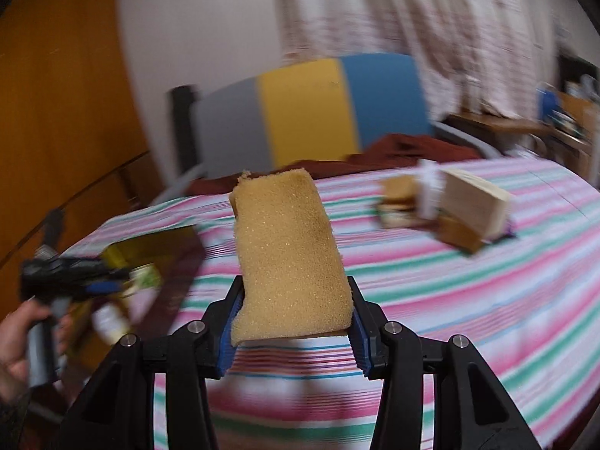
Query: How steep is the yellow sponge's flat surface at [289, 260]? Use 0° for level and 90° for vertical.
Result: 23 degrees
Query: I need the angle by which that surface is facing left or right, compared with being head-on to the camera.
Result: left by 6 degrees
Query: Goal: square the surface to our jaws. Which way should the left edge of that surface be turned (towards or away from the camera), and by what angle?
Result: turn it towards the camera by 4 degrees
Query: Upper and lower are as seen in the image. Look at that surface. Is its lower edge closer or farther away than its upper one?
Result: closer
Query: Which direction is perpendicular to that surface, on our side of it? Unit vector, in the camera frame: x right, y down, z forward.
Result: [-0.05, -0.60, -0.80]
